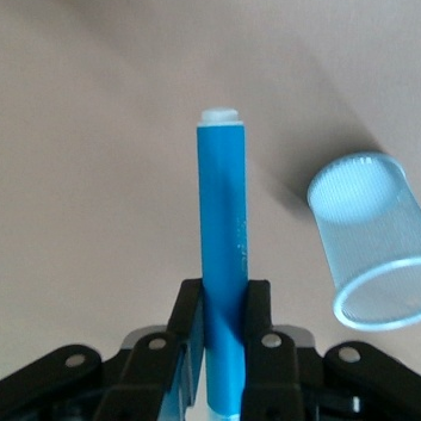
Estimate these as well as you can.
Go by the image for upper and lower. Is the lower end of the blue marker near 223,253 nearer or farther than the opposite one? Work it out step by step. Ends: lower 226,419; upper 221,108
Axis, upper to lower (right, down, forward): (0.03, 0.97, 0.25)
Result: Farther
